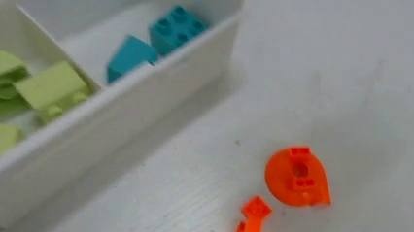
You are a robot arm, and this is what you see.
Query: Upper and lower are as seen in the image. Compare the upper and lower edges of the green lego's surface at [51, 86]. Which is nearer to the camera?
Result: lower
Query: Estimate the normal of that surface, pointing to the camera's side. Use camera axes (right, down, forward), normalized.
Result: x=0.07, y=-0.50, z=-0.87
